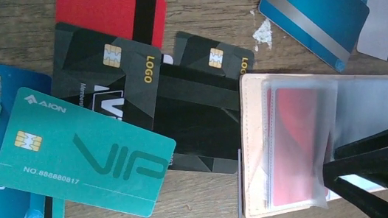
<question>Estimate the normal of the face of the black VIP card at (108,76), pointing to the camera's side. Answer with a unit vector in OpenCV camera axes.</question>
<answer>(0.28, 0.00, -0.96)</answer>
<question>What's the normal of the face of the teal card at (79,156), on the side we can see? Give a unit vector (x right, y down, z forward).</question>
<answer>(0.27, 0.01, -0.96)</answer>
